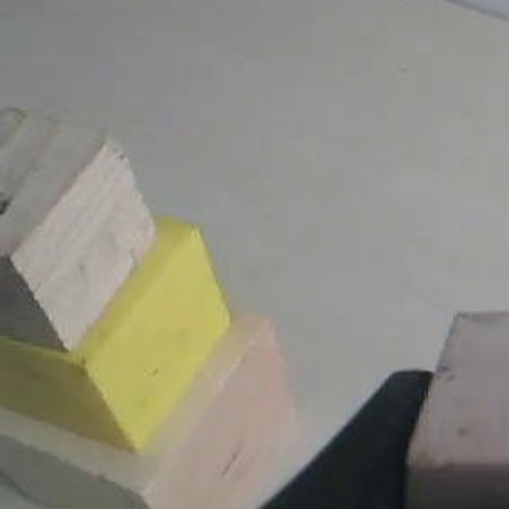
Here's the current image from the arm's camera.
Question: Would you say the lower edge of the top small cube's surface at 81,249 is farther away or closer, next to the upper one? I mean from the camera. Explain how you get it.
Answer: Normal (right, down, forward): [0.84, 0.33, -0.42]
Result: Farther away

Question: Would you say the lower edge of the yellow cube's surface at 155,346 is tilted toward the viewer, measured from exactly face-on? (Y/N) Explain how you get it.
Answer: Normal (right, down, forward): [0.82, 0.32, -0.47]
Result: N

